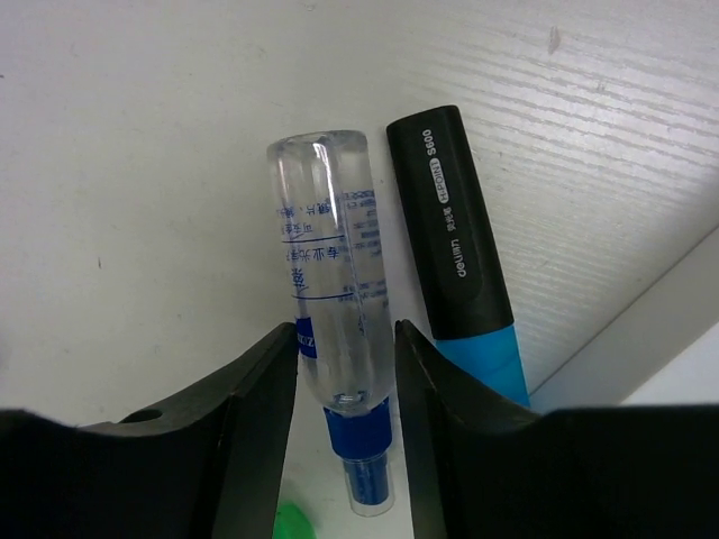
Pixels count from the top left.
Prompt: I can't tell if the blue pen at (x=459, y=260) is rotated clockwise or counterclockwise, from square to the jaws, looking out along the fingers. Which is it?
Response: Counterclockwise.

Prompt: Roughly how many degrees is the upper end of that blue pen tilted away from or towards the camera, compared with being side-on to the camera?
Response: Towards by 9°.

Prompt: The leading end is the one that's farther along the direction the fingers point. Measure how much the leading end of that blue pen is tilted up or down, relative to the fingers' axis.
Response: Up by 47°.

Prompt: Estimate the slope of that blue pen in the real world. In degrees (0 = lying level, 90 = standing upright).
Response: 2°.

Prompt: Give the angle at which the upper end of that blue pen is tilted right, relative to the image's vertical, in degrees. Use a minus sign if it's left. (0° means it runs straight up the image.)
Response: -13

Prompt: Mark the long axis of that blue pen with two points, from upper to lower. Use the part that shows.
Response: (x=423, y=111) and (x=494, y=412)

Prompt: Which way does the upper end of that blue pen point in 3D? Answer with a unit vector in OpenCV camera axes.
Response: (-0.25, -0.96, -0.11)

